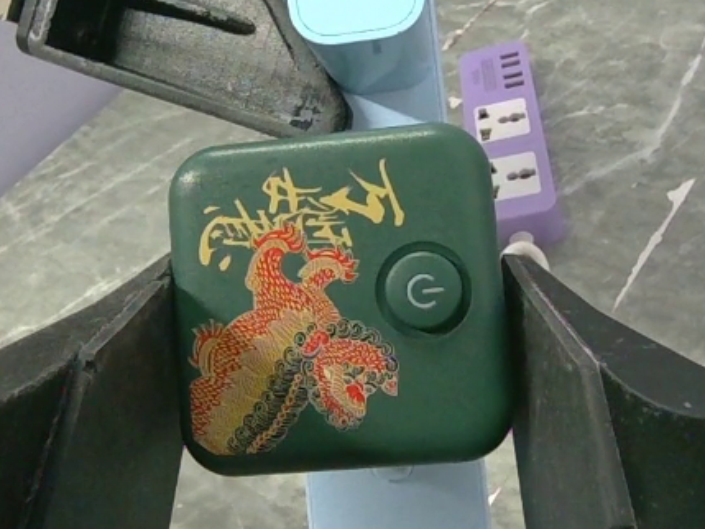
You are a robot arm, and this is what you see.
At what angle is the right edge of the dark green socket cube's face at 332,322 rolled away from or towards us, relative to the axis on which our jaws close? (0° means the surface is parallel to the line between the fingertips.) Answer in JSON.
{"direction": "towards", "degrees": 2}

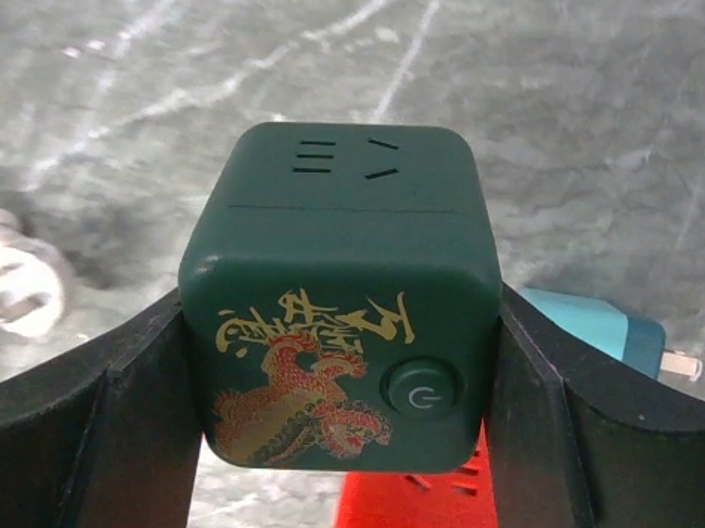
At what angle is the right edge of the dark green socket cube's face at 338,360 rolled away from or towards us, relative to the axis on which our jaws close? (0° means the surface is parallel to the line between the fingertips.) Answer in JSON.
{"direction": "towards", "degrees": 1}

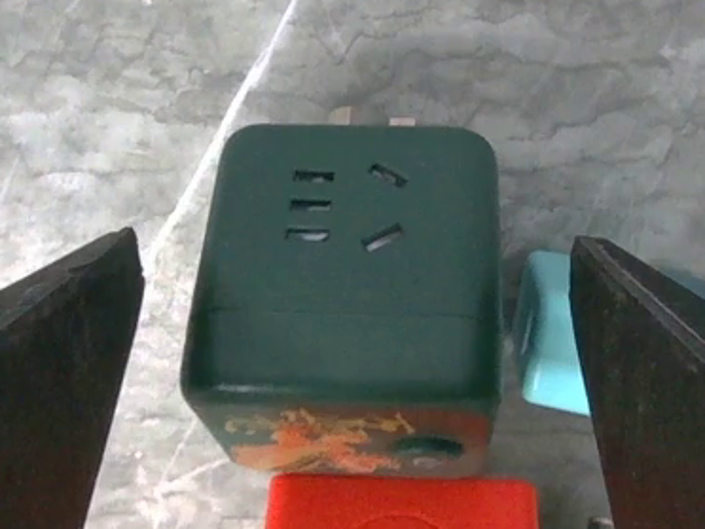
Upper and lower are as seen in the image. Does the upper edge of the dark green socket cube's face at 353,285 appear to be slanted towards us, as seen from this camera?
No

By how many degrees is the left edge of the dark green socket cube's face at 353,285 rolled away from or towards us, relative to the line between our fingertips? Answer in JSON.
{"direction": "away", "degrees": 2}

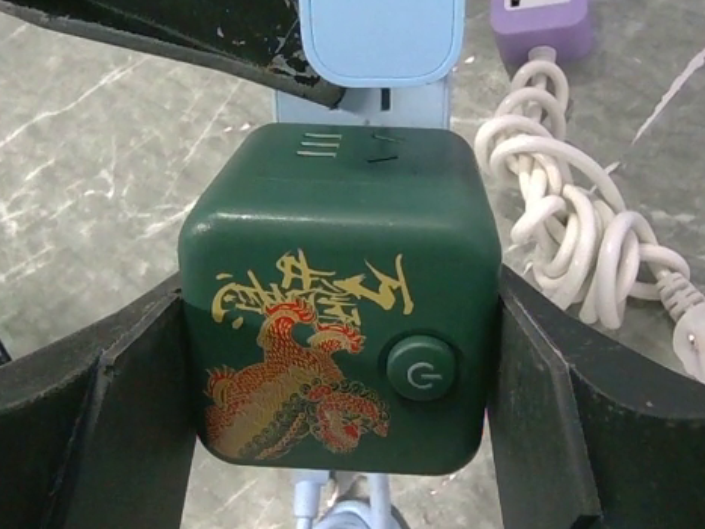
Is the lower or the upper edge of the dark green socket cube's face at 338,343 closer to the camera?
Upper

